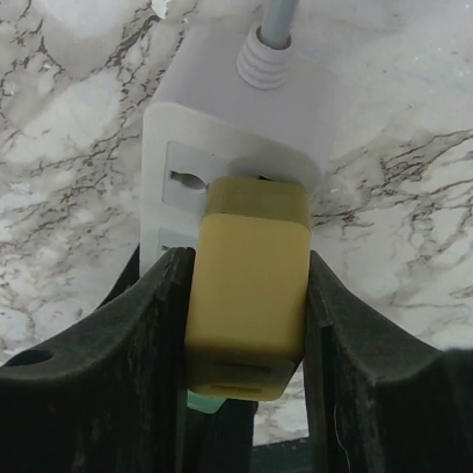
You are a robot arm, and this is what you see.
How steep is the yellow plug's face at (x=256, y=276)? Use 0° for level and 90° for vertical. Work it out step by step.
Normal (right, down, forward): [0.05, -0.40, -0.92]
Up: [-0.14, 0.69, -0.71]
Result: 68°

